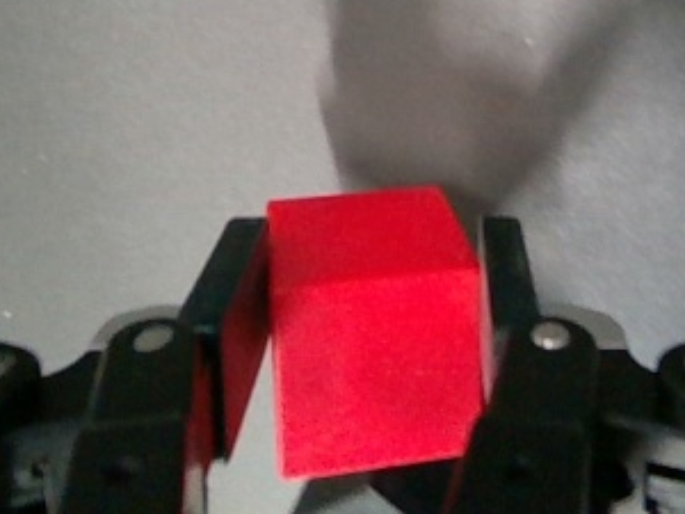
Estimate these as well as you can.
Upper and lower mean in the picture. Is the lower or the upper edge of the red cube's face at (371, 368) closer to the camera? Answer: the upper edge
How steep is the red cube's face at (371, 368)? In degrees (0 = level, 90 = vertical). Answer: 34°
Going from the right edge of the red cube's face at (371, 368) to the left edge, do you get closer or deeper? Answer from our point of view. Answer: closer
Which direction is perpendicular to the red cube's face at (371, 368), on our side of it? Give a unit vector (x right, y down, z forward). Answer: (0.09, 0.40, -0.91)
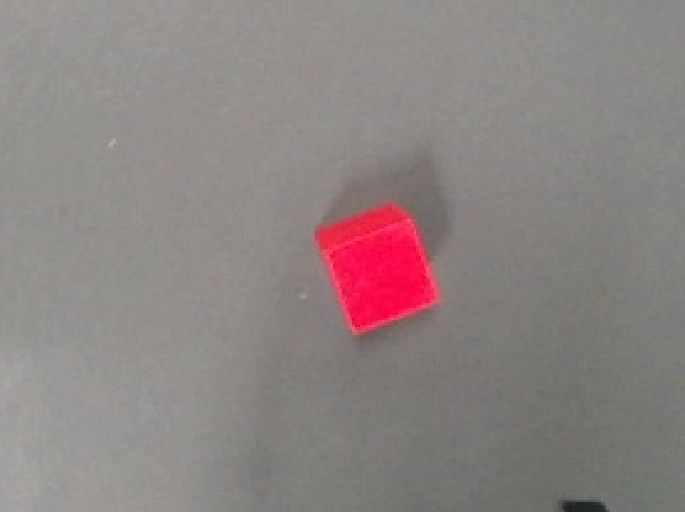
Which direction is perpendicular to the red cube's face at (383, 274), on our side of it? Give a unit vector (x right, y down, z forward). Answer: (0.14, 0.28, -0.95)
